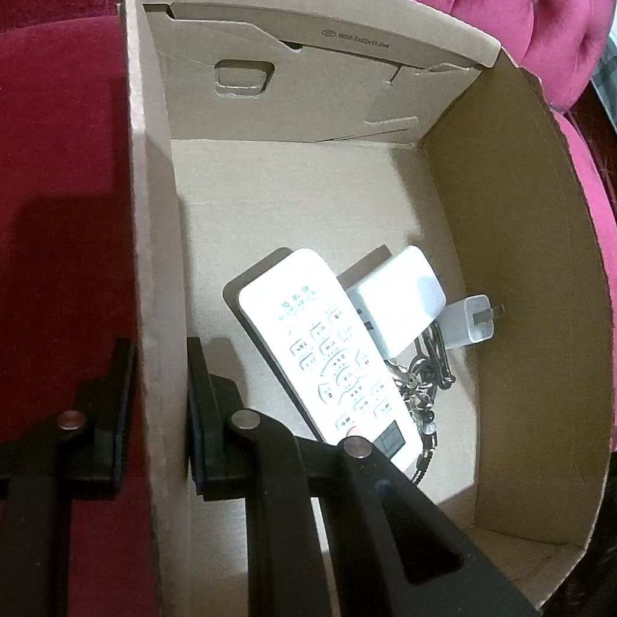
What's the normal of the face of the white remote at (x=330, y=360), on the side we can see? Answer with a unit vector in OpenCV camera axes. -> [0.42, -0.12, -0.90]
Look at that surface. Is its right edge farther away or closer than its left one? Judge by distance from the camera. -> farther away
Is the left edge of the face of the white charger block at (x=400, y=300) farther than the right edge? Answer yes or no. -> no
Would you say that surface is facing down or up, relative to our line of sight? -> up
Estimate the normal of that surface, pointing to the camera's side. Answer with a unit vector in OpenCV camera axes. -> [0.35, -0.15, -0.92]
